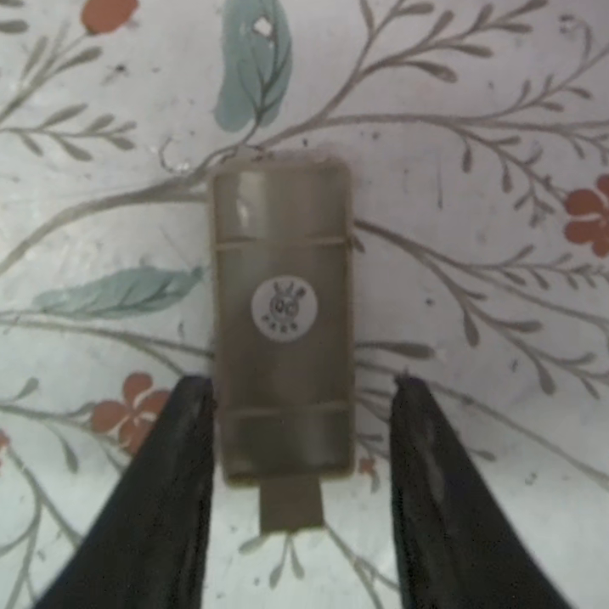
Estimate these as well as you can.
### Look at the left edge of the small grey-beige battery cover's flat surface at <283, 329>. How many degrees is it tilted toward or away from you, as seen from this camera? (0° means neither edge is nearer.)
toward by 4°

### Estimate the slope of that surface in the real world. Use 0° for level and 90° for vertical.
5°

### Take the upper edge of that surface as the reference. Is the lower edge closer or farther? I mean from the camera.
farther

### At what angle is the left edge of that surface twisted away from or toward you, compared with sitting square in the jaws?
toward by 4°

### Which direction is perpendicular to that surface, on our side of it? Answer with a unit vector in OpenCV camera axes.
(0.09, 0.41, -0.91)

